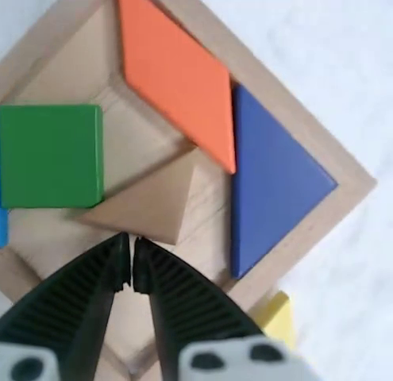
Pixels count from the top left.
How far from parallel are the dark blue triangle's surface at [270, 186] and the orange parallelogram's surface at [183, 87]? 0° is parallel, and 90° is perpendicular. 1°
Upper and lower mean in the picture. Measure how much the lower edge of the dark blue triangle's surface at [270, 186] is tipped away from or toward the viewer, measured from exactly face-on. 3° away
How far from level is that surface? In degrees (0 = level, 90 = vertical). 3°
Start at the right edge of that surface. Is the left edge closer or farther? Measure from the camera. Closer
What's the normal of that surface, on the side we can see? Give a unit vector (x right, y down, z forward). (0.15, 0.06, -0.99)
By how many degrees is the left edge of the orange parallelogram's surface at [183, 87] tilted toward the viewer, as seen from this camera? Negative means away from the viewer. 5
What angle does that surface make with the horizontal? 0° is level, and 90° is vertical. 2°
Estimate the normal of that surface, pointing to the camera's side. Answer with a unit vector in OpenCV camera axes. (0.13, 0.07, -0.99)
